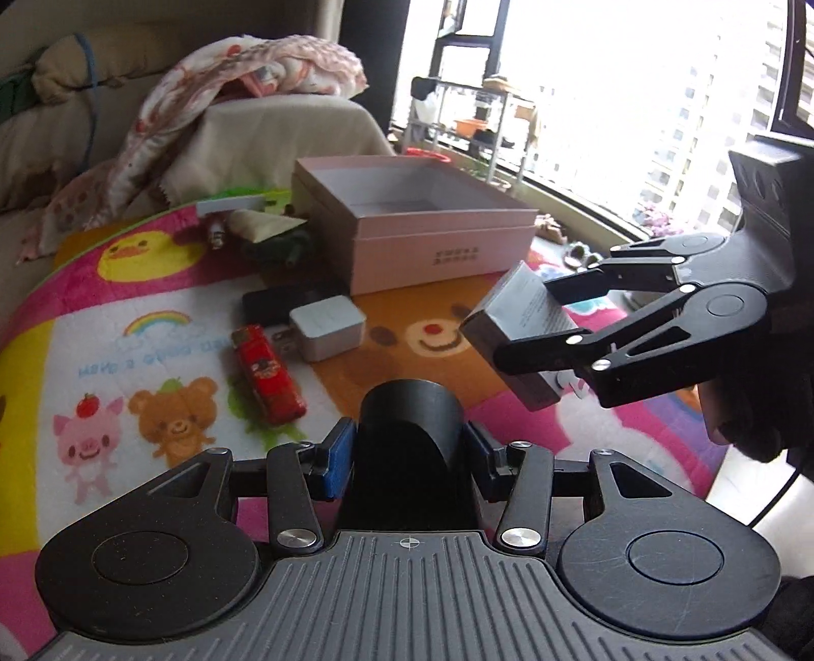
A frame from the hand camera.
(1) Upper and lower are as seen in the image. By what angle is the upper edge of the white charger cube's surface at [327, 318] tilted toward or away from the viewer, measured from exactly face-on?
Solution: away from the viewer by 51°
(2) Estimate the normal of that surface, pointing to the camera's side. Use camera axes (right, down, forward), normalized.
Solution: x=0.10, y=-0.75, z=-0.65
